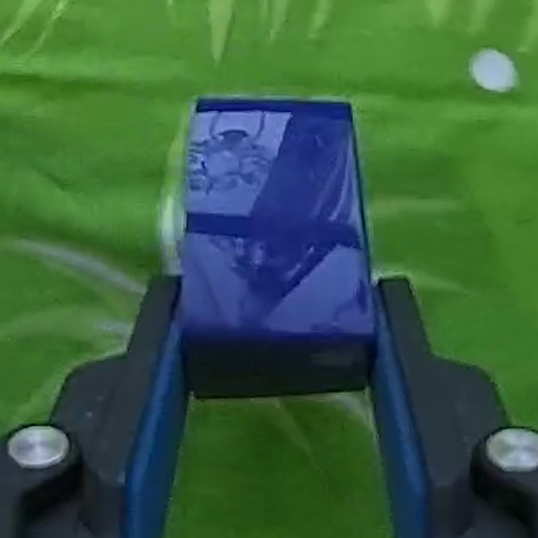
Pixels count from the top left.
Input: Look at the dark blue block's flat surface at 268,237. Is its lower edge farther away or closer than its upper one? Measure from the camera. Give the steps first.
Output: Normal (right, down, forward): (-0.10, -0.40, -0.91)
Result: closer
